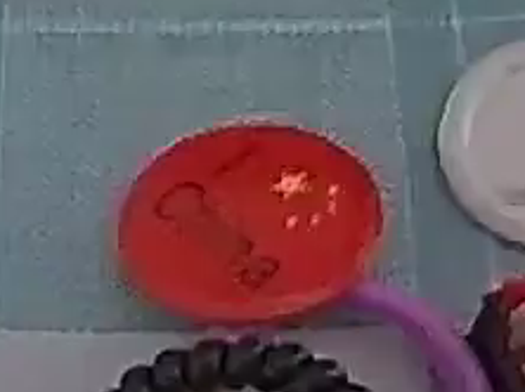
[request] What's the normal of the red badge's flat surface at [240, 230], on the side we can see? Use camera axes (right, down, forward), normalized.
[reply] [-0.02, -0.51, -0.86]
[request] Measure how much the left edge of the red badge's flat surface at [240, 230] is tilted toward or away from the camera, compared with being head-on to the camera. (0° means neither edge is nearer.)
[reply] 2 degrees away from the camera.
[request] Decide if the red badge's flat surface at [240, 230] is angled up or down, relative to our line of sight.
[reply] Up.
